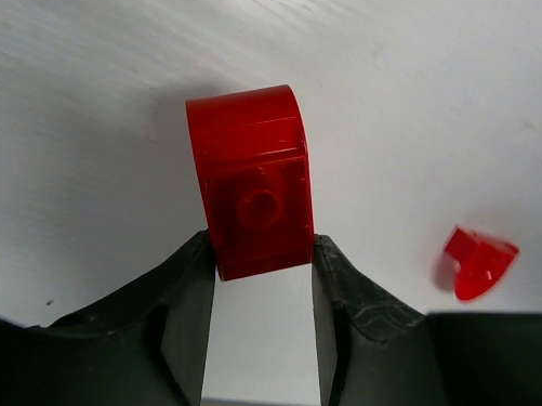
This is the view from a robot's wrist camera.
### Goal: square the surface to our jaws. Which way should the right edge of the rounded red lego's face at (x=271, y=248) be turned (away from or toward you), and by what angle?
turn it toward me by 12 degrees

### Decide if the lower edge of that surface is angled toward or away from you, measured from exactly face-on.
away from me

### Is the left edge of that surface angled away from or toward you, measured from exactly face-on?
toward me

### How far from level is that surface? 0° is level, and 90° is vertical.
6 degrees

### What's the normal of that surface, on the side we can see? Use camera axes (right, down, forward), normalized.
(0.18, 0.45, -0.88)

